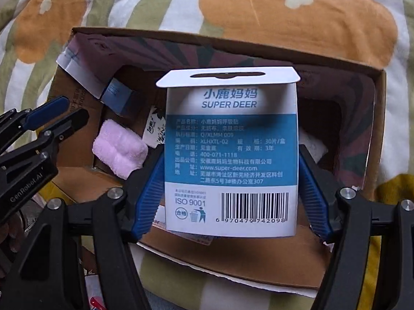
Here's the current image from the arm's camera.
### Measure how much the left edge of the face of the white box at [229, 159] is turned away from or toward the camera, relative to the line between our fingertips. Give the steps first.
Normal (right, down, forward): [-0.19, 0.10, -0.98]
Line between the fingertips: [1.00, 0.02, -0.10]
Result: Away by 5°

